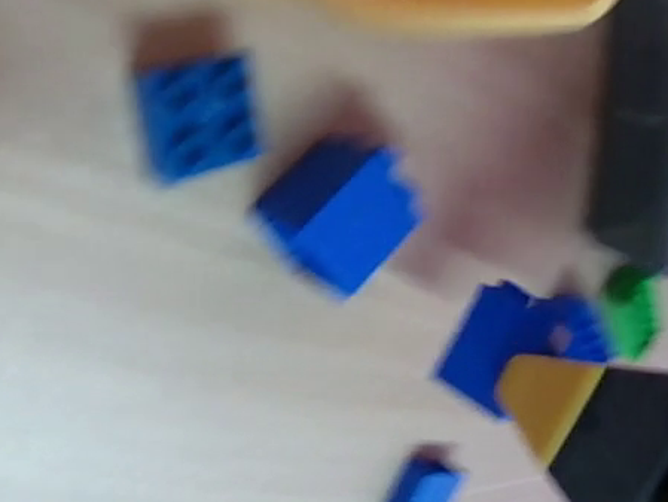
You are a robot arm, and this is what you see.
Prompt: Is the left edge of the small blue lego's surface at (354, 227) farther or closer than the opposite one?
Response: Closer

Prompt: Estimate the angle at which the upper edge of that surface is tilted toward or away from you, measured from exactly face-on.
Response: 17 degrees toward me

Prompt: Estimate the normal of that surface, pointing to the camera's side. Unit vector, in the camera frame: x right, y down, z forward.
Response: [0.56, 0.27, -0.78]

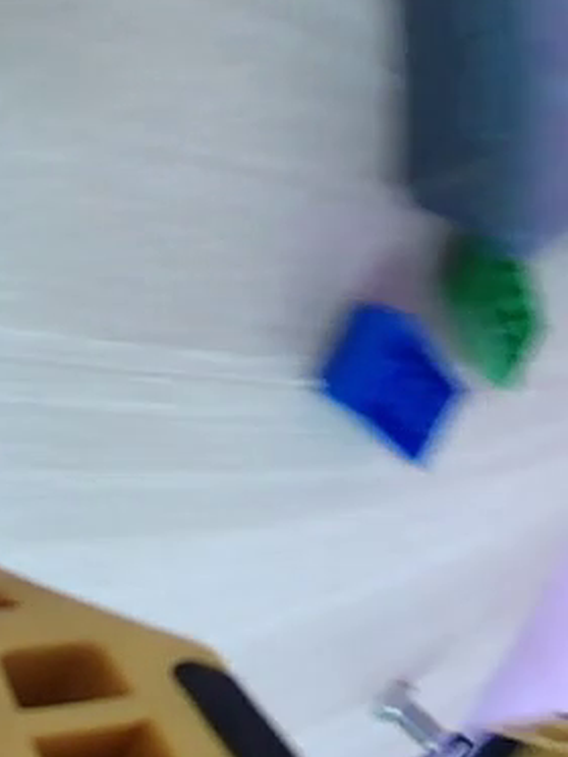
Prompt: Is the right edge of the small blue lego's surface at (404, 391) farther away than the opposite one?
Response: Yes

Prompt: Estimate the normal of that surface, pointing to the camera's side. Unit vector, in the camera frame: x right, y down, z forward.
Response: [0.67, 0.36, -0.65]

